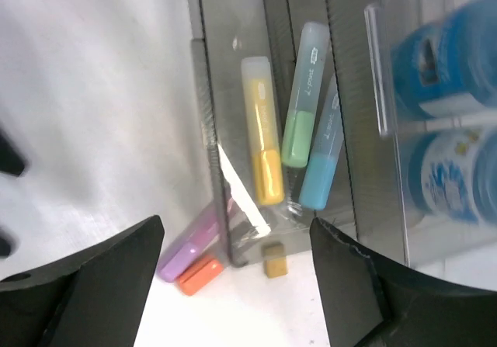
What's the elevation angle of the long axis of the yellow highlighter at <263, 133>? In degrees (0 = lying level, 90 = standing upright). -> 4 degrees
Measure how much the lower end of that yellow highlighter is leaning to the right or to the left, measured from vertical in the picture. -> right by 6 degrees
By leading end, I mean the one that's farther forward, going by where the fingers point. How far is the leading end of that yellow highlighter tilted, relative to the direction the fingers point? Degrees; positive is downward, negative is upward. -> -41
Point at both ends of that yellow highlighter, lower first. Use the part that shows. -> <270, 204> and <255, 57>
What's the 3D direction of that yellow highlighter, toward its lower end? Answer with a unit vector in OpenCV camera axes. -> [0.10, 0.99, -0.02]
